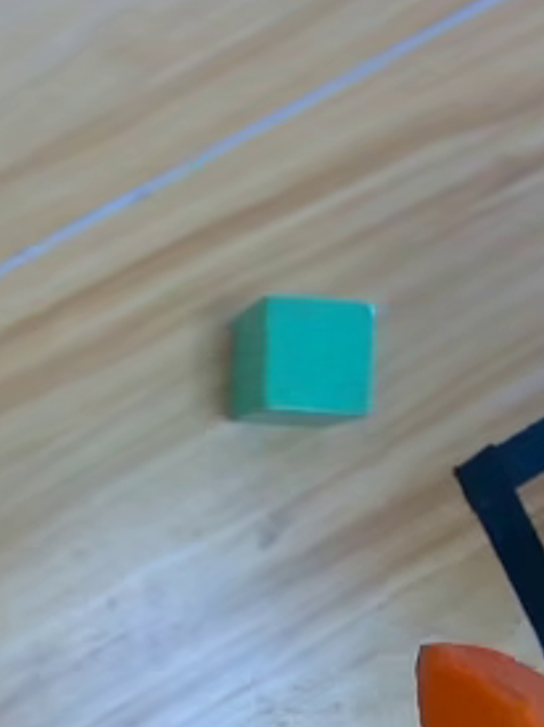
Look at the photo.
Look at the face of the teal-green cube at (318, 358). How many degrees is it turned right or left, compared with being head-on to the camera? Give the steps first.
Normal (right, down, forward): [0.31, -0.17, -0.93]
Result: 21 degrees right.
